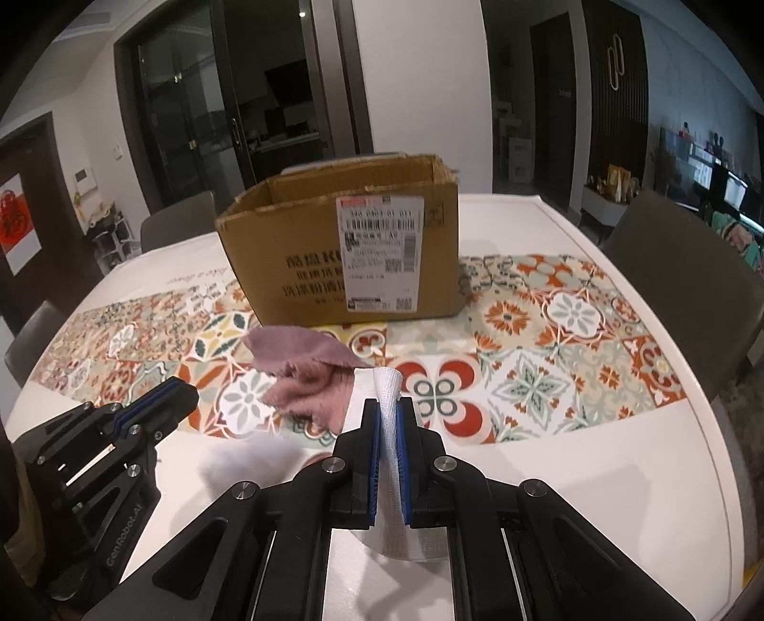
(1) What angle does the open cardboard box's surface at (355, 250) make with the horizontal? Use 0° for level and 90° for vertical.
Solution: 89 degrees
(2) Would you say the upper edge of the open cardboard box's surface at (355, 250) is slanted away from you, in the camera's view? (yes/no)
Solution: no
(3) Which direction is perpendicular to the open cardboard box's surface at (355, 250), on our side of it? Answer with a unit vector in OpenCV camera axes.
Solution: x=-0.03, y=0.65, z=-0.76
